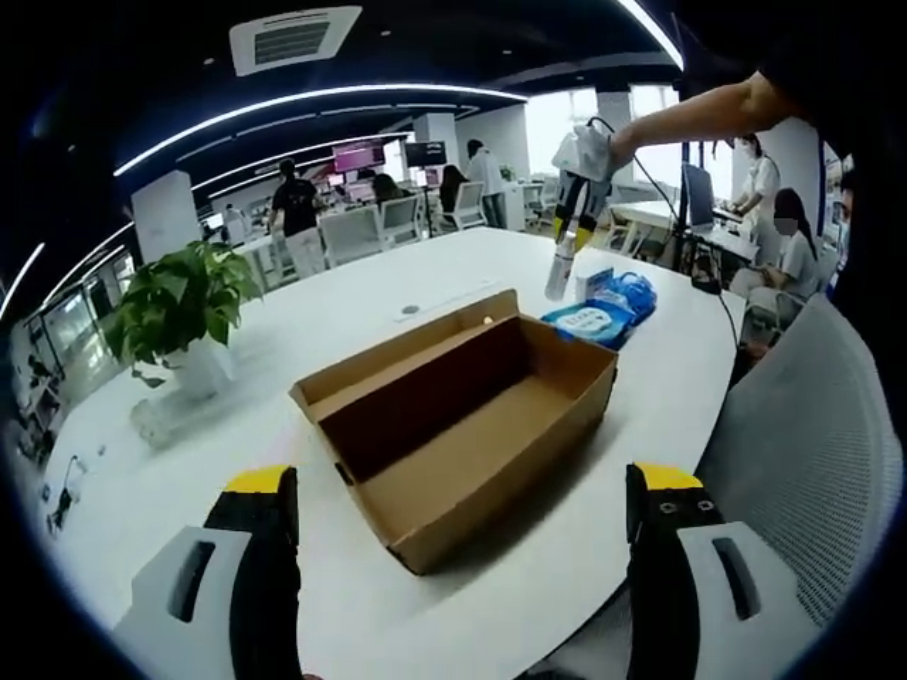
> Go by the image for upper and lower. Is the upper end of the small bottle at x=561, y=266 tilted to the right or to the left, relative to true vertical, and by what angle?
13 degrees to the right
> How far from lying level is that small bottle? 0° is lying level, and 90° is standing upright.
77 degrees
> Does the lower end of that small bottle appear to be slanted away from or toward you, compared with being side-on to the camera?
away from me
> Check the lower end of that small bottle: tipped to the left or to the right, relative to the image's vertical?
to the left
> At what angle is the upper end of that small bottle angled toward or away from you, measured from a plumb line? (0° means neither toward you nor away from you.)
2 degrees away from me
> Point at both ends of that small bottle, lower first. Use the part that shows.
x=552, y=300 and x=570, y=233
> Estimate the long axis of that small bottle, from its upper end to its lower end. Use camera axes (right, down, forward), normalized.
x=-0.11, y=0.81, z=0.57
